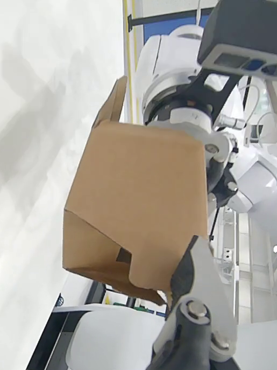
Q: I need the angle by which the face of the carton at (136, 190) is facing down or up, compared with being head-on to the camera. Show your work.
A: Normal (right, down, forward): [0.16, -0.63, -0.76]
Result: up by 38 degrees
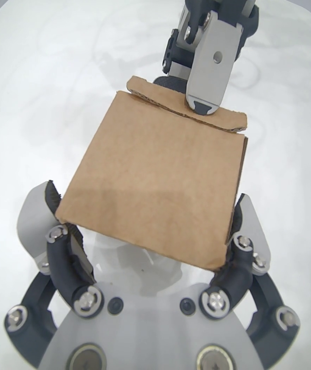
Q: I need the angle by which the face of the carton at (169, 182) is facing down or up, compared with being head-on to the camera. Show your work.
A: Normal (right, down, forward): [0.10, -0.30, -0.95]
Result: up by 18 degrees
